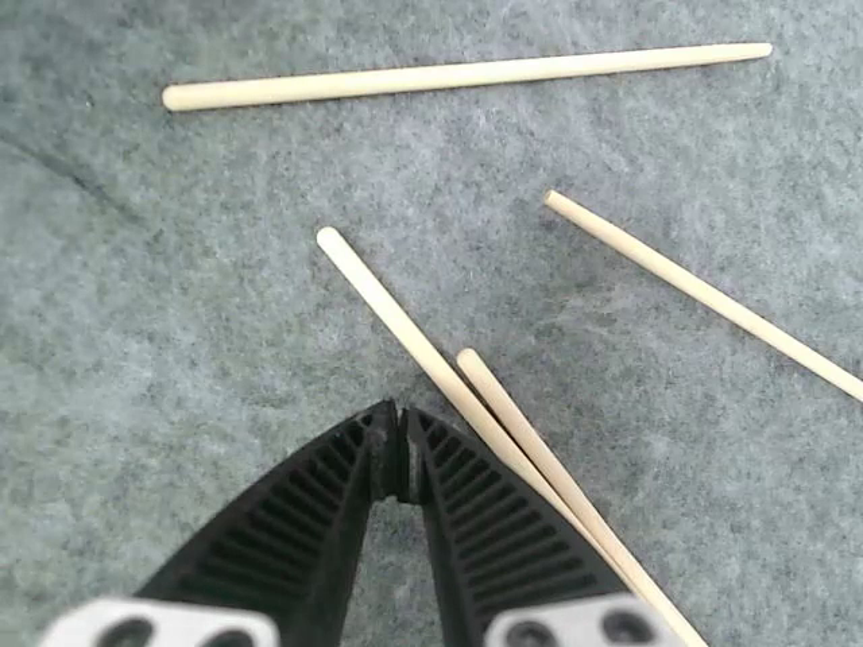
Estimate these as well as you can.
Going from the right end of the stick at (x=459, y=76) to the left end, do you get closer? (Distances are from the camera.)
Yes.
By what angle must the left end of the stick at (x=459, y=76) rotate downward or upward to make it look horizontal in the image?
Turn it 5° up.
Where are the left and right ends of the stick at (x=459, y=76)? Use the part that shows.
(x=162, y=99) and (x=770, y=51)
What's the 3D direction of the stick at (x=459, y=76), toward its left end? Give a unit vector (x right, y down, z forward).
x=-0.91, y=0.22, z=-0.34
